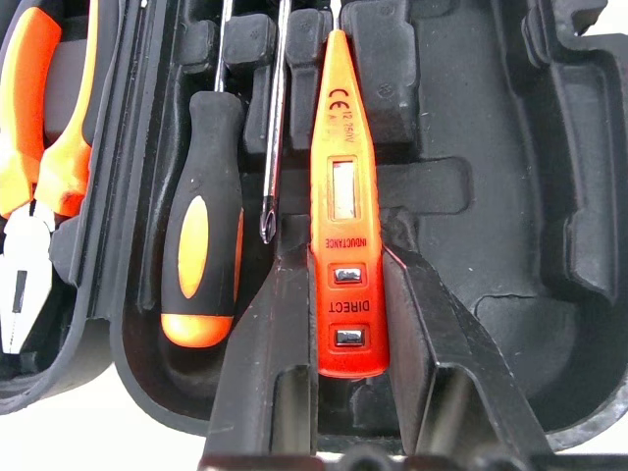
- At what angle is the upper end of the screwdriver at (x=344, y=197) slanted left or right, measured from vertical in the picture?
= 4 degrees left
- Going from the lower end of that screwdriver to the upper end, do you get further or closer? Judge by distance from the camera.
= further
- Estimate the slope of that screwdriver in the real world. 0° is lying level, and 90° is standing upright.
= 12 degrees
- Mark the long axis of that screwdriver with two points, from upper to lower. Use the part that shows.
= (x=330, y=0) and (x=356, y=378)
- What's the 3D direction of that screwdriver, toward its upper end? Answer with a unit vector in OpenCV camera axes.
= (-0.03, -0.92, 0.39)
